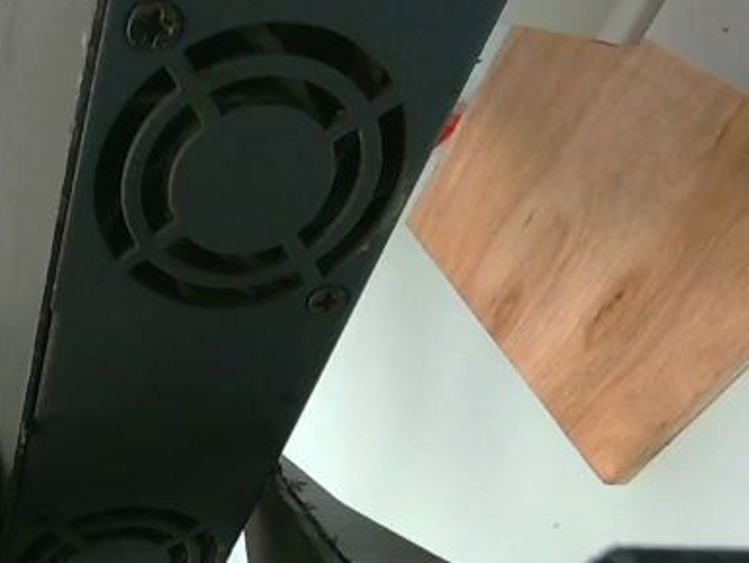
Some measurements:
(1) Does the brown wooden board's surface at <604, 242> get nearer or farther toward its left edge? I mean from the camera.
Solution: Farther
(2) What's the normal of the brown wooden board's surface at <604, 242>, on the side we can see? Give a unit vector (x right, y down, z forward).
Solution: x=-0.82, y=-0.06, z=-0.57
